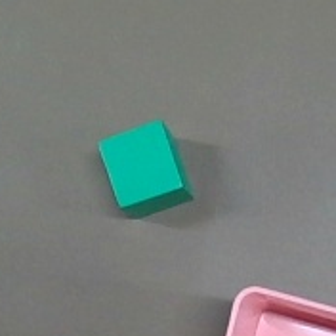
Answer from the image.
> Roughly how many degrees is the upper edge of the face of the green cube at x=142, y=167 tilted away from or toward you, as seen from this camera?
12° away
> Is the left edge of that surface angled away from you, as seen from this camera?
Yep
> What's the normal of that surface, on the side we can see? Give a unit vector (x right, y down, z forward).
(-0.20, -0.20, -0.96)
